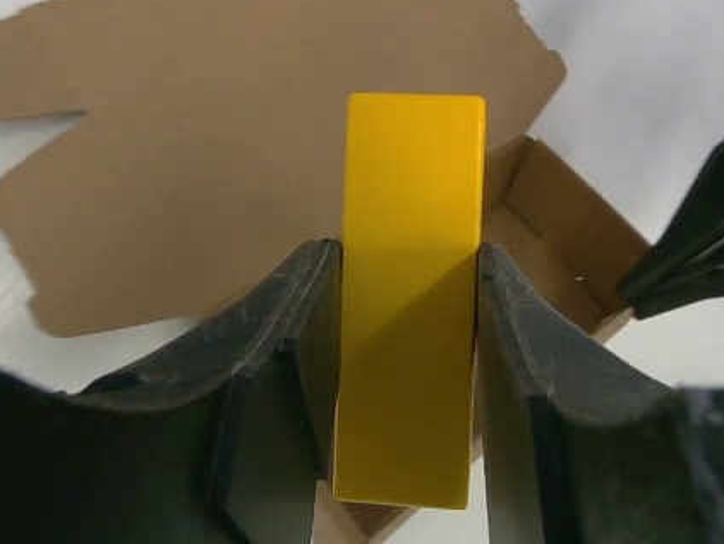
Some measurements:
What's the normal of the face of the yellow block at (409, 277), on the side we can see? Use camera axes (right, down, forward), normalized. [-0.12, 0.11, -0.99]
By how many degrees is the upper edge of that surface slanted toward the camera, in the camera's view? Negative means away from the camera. 7
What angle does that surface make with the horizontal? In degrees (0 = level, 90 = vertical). 33 degrees
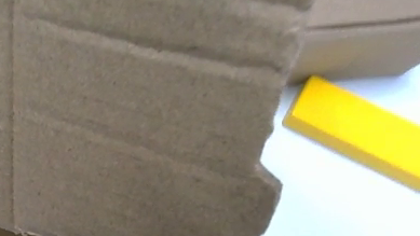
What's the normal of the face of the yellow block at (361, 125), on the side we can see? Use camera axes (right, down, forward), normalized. [0.19, -0.34, -0.92]
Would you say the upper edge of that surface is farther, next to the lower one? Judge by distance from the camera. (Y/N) Y
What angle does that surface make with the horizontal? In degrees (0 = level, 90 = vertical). 4 degrees
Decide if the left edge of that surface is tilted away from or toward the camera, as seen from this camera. Toward
